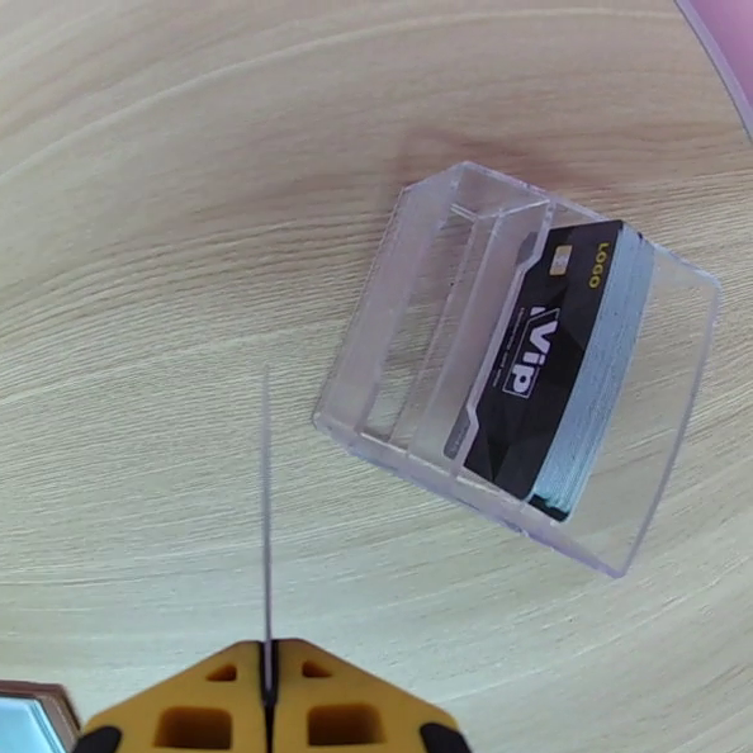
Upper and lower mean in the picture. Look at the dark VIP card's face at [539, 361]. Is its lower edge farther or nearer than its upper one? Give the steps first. Normal (right, down, forward): x=-0.84, y=-0.38, z=-0.38
Result: nearer
